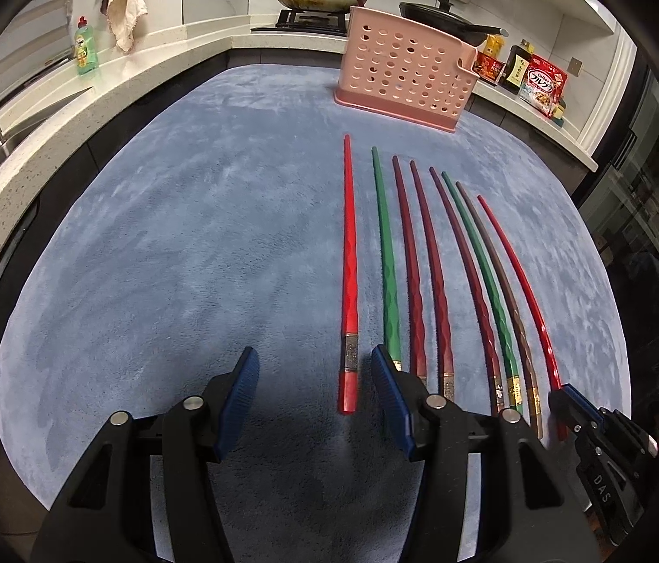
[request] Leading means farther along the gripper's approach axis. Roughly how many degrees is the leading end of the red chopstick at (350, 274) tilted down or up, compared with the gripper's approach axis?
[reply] Up by 43 degrees.
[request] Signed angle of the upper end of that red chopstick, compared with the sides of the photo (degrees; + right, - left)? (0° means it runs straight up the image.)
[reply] 0
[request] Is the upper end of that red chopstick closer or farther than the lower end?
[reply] Farther.
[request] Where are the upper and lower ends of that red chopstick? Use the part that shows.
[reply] (346, 134) and (347, 414)
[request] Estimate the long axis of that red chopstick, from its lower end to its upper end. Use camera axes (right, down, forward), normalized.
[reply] x=0.04, y=-0.84, z=0.53
